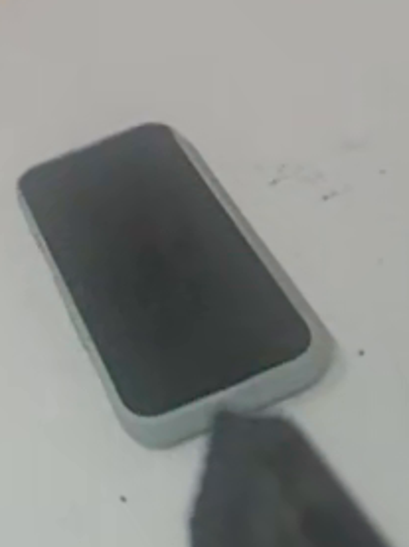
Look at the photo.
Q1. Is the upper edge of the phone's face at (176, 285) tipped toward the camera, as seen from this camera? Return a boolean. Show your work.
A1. Normal (right, down, forward): (-0.17, -0.75, -0.63)
Result: False

